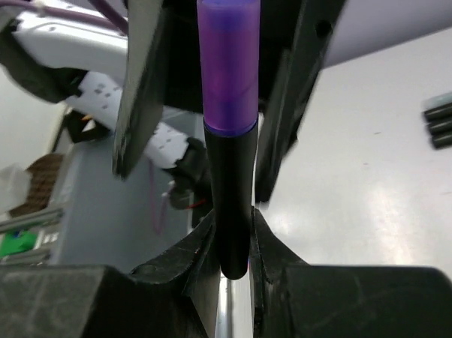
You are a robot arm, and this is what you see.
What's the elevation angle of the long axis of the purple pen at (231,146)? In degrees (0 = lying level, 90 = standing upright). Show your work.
Ends: upper (229,0); lower (233,279)
Axis, lower to upper (right, down, forward): x=-0.02, y=-0.83, z=-0.56
Up: x=-0.43, y=-0.49, z=-0.76
Result: 57°
